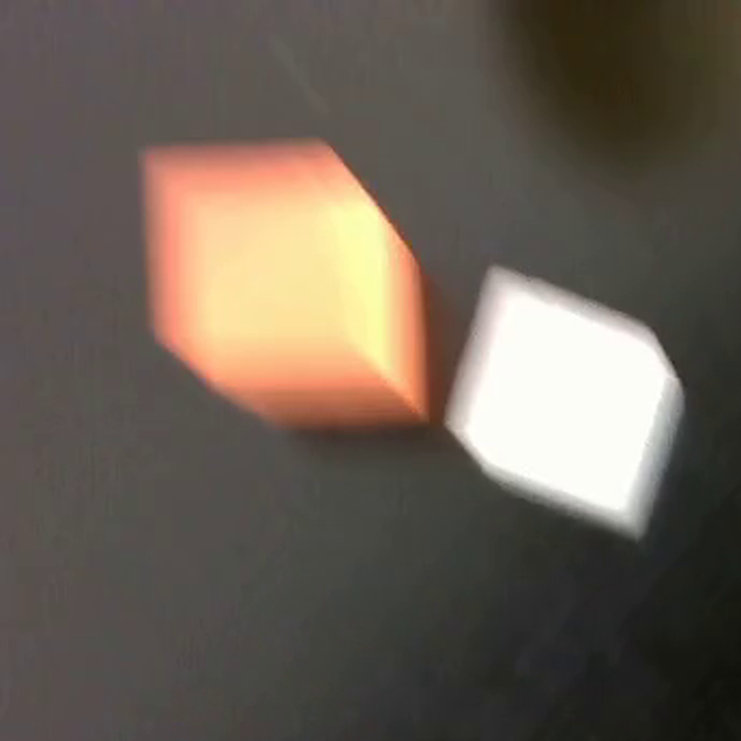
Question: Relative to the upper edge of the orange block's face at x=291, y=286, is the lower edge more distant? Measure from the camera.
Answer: no

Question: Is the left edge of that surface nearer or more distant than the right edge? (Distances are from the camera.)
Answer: more distant

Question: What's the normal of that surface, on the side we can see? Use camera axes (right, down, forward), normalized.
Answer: x=-0.24, y=-0.26, z=-0.93

